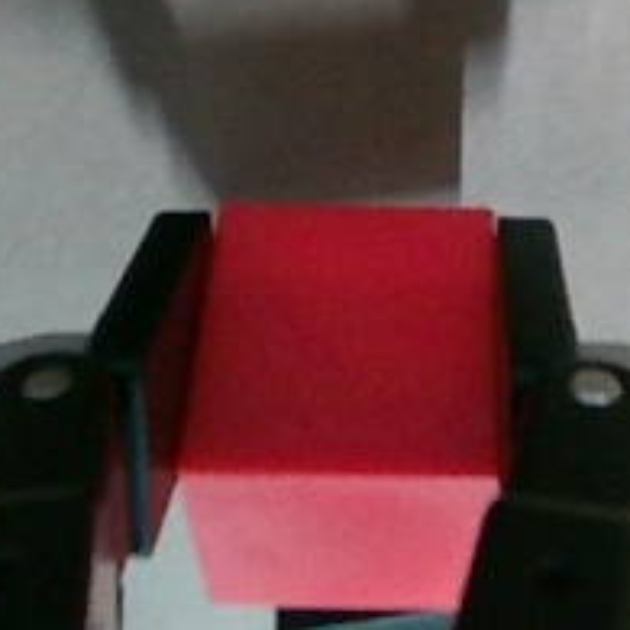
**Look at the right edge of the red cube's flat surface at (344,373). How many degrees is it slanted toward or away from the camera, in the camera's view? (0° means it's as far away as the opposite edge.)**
Toward the camera by 5 deg.

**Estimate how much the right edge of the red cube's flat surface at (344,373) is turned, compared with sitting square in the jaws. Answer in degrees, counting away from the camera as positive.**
0

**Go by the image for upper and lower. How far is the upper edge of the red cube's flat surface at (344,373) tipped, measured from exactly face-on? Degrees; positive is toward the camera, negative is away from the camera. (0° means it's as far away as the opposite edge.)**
-28

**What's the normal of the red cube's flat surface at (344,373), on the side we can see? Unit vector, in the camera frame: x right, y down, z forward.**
(-0.09, -0.51, -0.86)

